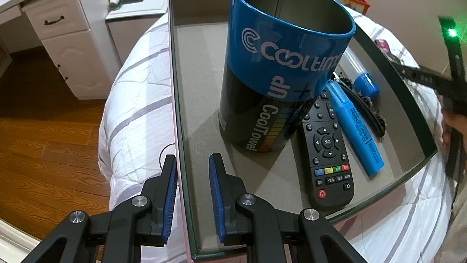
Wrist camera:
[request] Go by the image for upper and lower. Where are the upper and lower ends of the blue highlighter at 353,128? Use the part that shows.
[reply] 329,82 and 373,177
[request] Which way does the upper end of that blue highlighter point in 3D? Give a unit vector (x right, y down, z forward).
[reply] (-0.32, -0.89, 0.32)
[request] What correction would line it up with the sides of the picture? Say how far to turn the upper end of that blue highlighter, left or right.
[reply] turn it right by 25°
